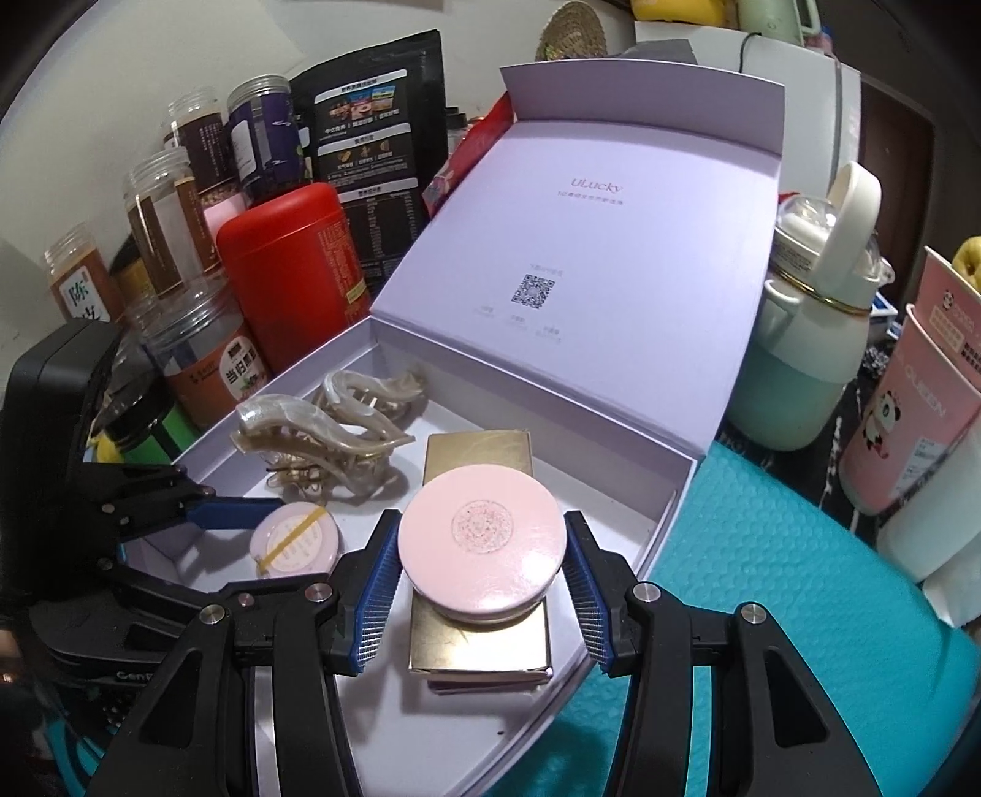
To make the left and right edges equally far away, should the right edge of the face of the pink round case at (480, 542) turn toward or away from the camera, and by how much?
Turn it away from the camera by 4 degrees.

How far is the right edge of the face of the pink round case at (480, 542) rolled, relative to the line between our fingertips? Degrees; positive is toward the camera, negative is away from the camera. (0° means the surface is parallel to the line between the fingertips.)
3

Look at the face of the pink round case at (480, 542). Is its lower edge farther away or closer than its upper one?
Closer.

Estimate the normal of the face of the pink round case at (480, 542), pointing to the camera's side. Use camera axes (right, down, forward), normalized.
(-0.04, -0.68, -0.73)

